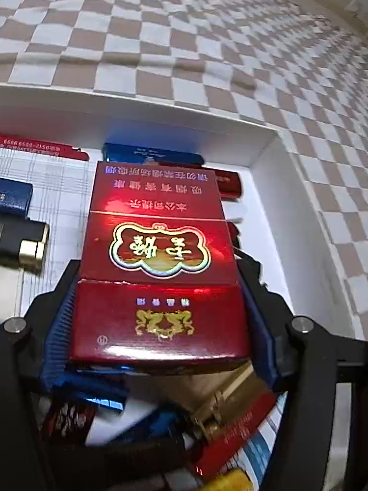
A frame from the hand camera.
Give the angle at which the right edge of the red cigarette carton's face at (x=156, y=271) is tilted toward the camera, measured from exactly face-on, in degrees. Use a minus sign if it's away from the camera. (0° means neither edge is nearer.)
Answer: -8
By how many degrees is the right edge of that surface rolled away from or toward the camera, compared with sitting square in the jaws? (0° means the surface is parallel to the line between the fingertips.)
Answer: away by 6°
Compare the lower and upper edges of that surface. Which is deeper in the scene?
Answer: upper
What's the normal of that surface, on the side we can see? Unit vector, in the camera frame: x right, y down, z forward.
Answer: x=0.19, y=-0.56, z=-0.81
